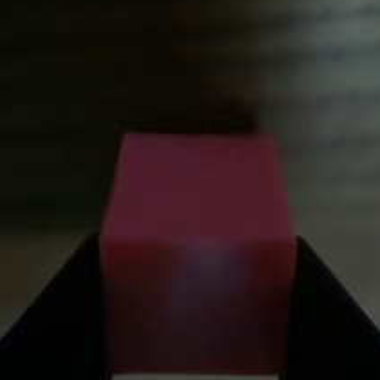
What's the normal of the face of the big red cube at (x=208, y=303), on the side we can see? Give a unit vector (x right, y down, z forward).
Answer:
(0.02, 0.48, -0.88)
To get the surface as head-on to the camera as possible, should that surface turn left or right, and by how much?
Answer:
Turn it 4° left.
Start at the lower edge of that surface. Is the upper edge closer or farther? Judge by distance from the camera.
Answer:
Closer.
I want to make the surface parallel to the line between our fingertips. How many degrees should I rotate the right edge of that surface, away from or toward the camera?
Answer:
Turn it 5° toward the camera.
